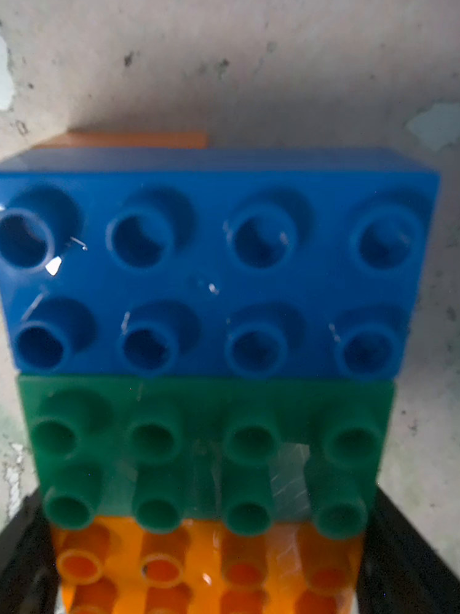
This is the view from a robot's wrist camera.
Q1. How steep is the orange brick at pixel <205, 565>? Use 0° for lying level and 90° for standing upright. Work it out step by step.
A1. Ends: right <367, 568>; left <46, 561>
Axis, left to right (right, down, forward): (1.00, -0.03, 0.01)
Up: (0.04, 0.50, -0.86)
Result: 1 degree

